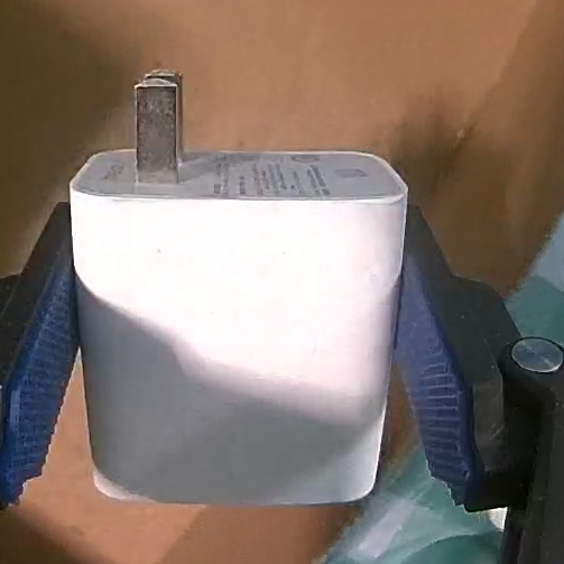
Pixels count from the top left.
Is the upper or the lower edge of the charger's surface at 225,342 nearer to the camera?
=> the upper edge
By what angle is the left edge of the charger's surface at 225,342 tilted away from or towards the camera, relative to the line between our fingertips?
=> 0 degrees
